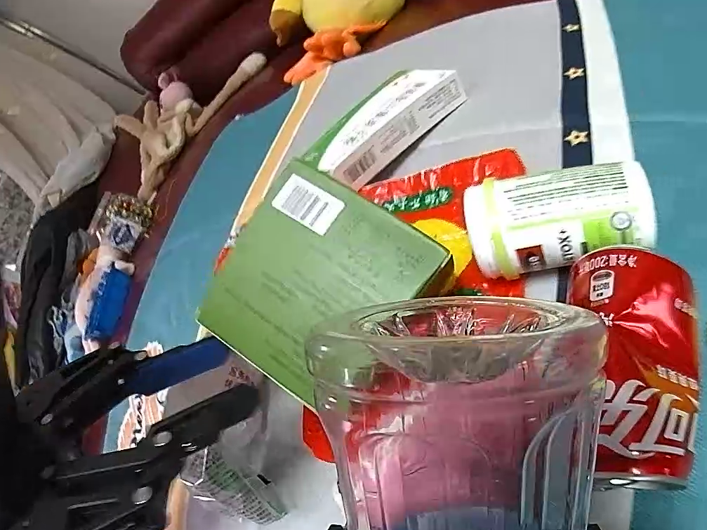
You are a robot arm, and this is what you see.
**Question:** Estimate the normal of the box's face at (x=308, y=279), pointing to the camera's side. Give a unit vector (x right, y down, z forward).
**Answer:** x=-0.37, y=-0.16, z=-0.92

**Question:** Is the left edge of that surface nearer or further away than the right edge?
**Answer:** Further away

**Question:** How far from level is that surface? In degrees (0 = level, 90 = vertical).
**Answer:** 29 degrees

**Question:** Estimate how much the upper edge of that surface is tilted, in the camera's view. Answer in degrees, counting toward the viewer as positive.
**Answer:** -8

